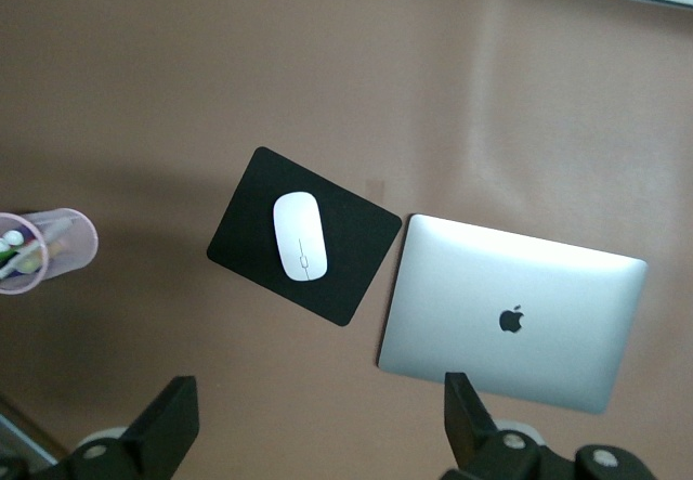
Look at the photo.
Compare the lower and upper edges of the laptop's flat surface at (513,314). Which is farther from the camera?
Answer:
The lower edge.
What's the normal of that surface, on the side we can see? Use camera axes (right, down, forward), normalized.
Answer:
(-0.04, 0.16, -0.99)
